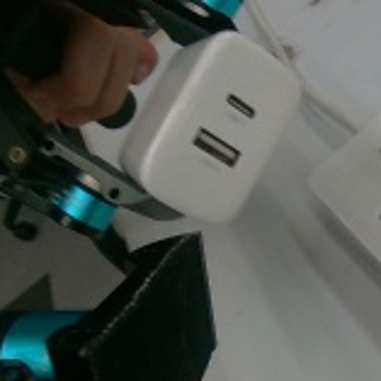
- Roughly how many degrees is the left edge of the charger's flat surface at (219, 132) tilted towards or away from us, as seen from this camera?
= 9 deg towards
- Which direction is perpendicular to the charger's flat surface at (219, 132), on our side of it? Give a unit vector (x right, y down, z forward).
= [0.10, 0.09, -0.99]
